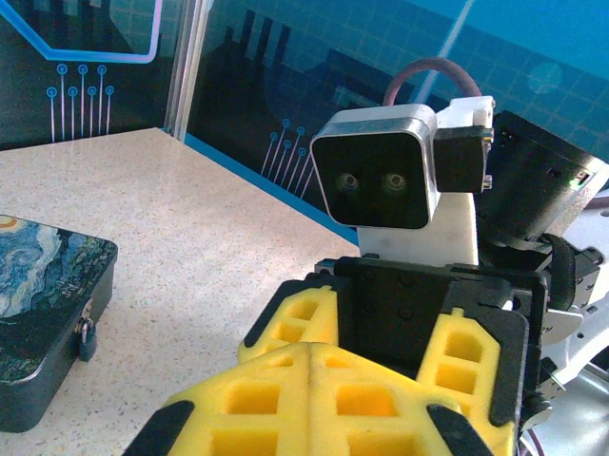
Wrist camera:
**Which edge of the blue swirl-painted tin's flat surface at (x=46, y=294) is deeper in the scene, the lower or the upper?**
The upper edge.

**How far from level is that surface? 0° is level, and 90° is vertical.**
0°.

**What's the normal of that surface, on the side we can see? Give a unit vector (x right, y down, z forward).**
(0.33, -0.79, -0.51)

